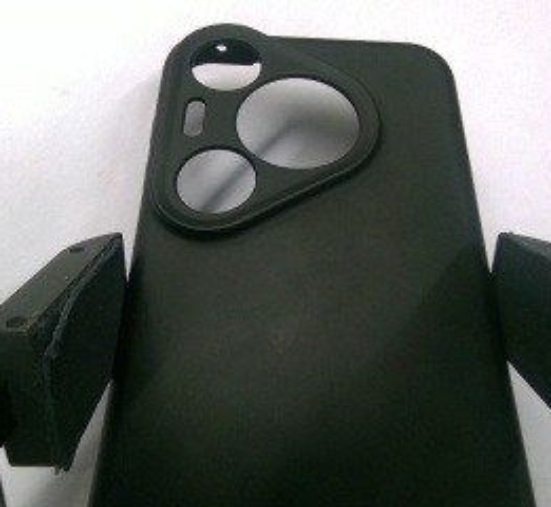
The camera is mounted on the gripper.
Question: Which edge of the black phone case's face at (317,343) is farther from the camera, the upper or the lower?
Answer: Upper

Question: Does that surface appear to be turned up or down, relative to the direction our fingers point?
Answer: Up

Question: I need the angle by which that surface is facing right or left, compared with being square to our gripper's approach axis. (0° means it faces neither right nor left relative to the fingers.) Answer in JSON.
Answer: {"direction": "left", "degrees": 1}

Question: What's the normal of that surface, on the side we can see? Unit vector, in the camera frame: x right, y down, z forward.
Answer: x=0.02, y=-0.36, z=-0.93

